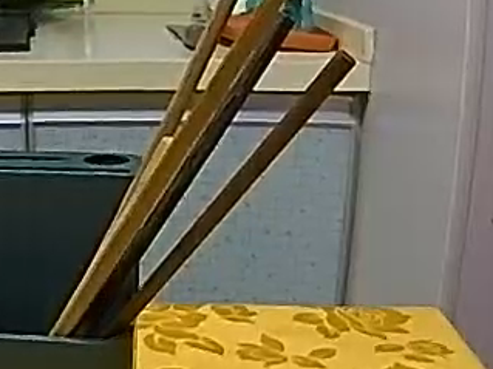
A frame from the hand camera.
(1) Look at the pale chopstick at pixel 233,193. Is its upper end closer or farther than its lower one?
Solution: Closer
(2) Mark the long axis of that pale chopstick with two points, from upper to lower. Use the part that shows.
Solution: 349,54 and 113,331
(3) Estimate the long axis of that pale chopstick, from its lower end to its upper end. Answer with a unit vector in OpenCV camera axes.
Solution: [0.60, -0.70, -0.39]
